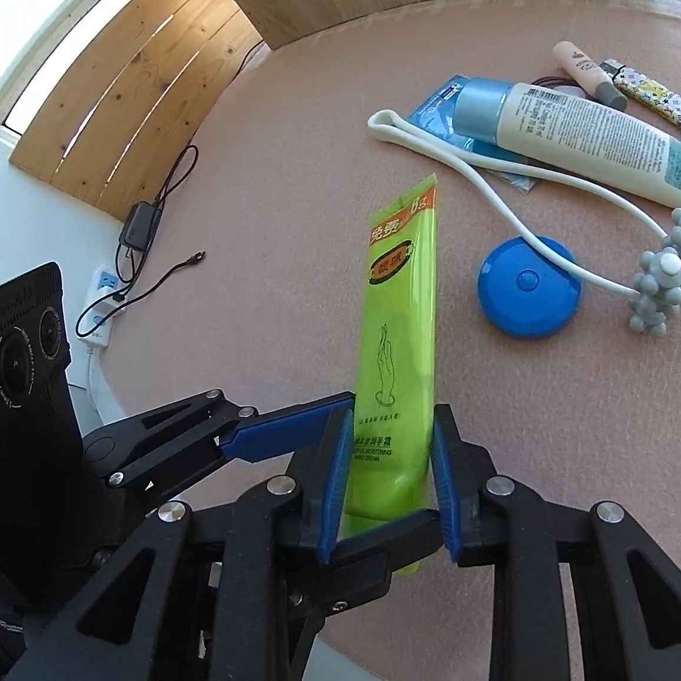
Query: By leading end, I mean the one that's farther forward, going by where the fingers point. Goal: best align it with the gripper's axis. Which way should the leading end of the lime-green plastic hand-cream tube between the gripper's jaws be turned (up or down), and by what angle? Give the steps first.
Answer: Ends: upper <406, 172>; lower <382, 539>
Axis, lower to upper (right, down, forward): x=0.11, y=-0.94, z=0.32
Fingers: x=0.13, y=-0.30, z=0.94
Result: Turn it down by 53°.
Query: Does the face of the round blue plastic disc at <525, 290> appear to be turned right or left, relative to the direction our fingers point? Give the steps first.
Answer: Normal (right, down, forward): x=-0.57, y=-0.22, z=-0.79
Fingers: x=0.13, y=-0.30, z=0.94
Result: Left.
